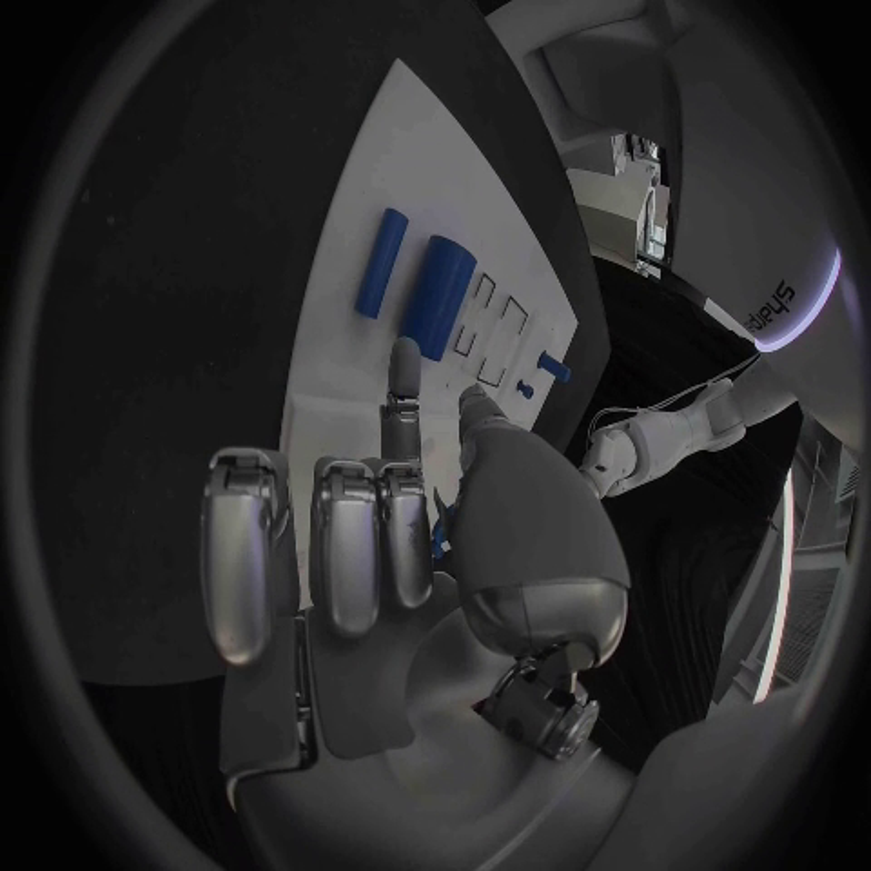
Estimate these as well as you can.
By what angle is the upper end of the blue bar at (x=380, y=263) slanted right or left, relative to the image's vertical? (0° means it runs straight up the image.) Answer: right by 20 degrees
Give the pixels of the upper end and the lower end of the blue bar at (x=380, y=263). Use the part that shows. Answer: (x=399, y=213) and (x=363, y=314)
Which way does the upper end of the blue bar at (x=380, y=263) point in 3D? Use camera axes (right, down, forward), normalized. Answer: x=0.43, y=-0.83, z=-0.35
